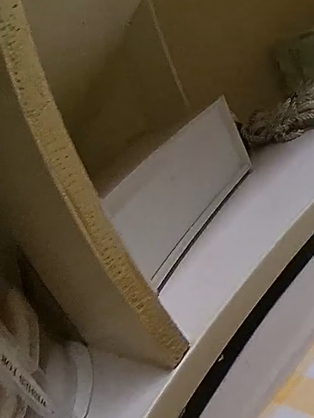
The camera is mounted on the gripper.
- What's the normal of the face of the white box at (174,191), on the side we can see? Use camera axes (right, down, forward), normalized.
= (0.67, -0.17, -0.72)
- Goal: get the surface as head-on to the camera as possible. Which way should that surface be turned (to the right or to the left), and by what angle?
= Turn it to the left by 45°.
